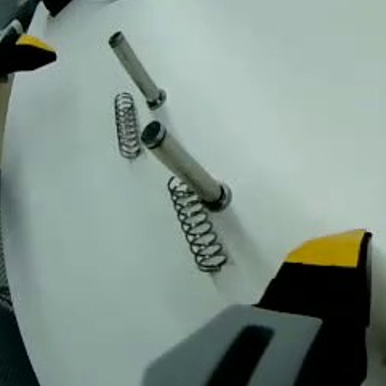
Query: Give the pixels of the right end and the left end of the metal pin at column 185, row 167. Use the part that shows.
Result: column 227, row 205 and column 145, row 126
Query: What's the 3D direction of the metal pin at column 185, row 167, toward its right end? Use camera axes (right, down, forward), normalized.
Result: (0.52, 0.40, 0.76)
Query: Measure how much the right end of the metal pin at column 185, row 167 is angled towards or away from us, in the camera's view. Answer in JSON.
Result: {"direction": "away", "degrees": 47}
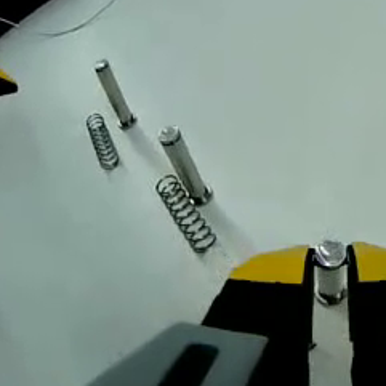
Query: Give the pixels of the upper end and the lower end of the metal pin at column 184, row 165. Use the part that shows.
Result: column 165, row 127 and column 204, row 203
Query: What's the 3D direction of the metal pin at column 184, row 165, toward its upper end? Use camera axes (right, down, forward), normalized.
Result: (-0.30, -0.52, -0.80)
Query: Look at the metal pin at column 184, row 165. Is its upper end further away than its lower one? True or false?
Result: false
